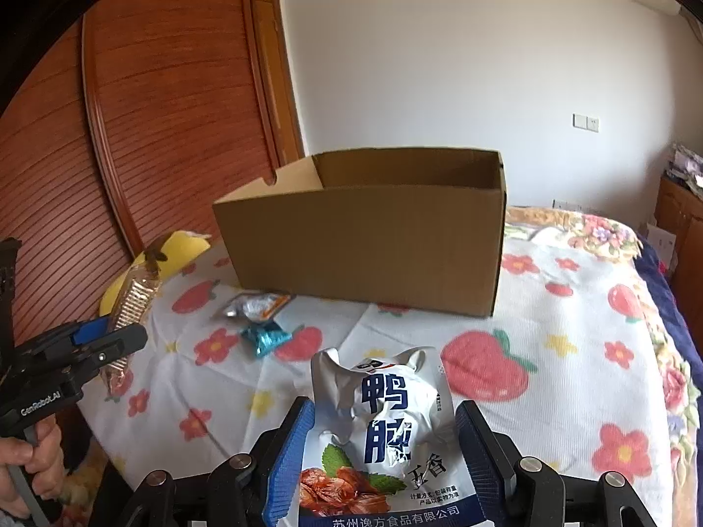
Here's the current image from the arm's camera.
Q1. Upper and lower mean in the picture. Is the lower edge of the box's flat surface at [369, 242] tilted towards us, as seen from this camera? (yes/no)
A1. no

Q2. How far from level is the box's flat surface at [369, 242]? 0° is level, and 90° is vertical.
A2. 89°

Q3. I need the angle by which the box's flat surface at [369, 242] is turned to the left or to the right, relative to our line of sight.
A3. 23° left

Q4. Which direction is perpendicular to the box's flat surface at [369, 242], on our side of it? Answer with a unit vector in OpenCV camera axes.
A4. x=-0.38, y=0.52, z=-0.76

